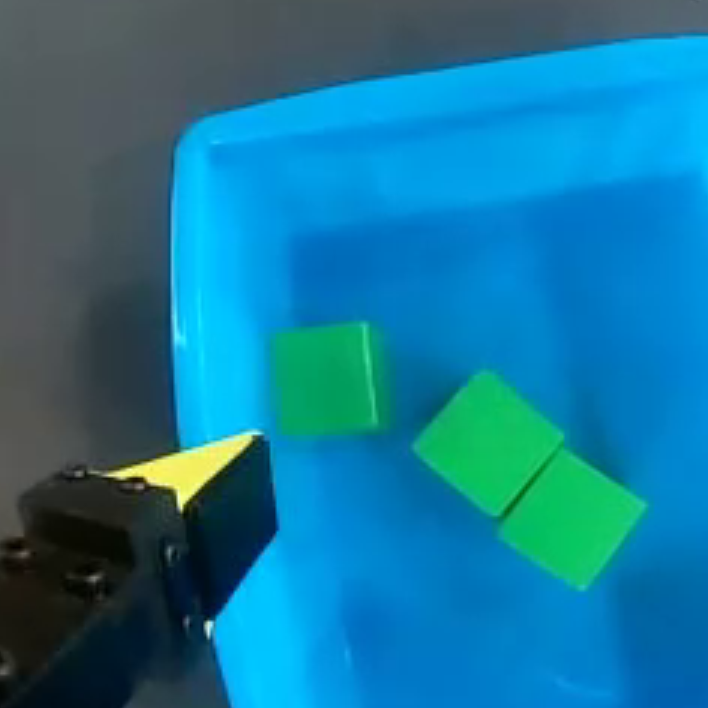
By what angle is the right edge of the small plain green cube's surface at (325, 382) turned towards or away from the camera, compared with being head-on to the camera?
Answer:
towards by 19 deg
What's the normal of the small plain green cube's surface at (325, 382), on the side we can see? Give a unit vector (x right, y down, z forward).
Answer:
[-0.28, -0.02, -0.96]
